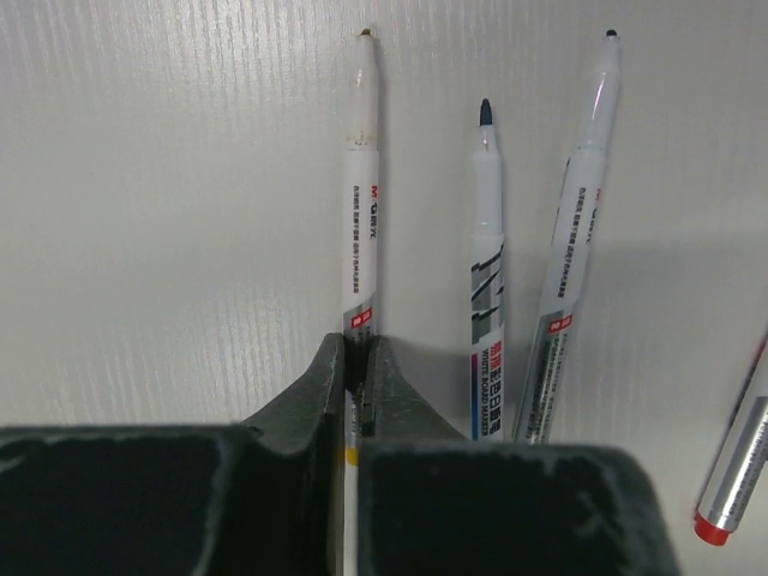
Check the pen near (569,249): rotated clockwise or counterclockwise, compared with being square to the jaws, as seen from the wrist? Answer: clockwise
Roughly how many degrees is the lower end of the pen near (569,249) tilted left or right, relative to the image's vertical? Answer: 12° left
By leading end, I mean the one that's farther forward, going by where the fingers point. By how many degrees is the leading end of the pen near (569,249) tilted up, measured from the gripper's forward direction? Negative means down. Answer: 53
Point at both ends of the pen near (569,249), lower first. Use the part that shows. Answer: (528,443) and (613,30)
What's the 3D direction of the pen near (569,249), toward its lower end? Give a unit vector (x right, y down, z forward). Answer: [-0.12, 0.97, 0.22]
